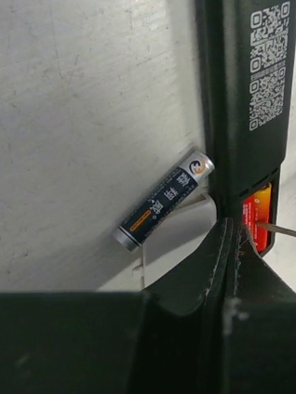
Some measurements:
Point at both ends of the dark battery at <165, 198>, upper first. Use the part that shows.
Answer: <207, 156> and <121, 242>
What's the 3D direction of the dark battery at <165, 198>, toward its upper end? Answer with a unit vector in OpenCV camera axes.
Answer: [0.70, -0.71, 0.14]
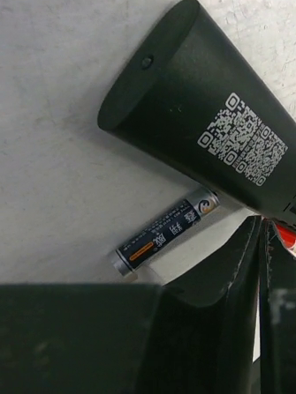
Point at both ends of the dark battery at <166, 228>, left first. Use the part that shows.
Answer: <115, 267> and <214, 193>
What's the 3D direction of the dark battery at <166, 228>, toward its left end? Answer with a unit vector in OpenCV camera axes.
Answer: [-0.80, 0.59, -0.13]
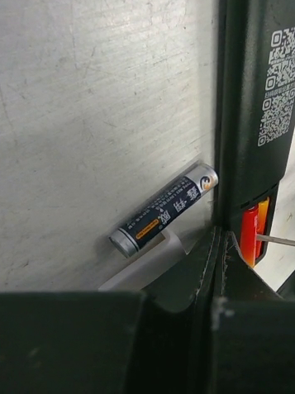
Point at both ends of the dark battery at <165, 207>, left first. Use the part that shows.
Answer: <116, 248> and <212, 167>
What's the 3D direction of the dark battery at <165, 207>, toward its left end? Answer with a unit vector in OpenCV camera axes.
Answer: [-0.73, 0.59, -0.34]
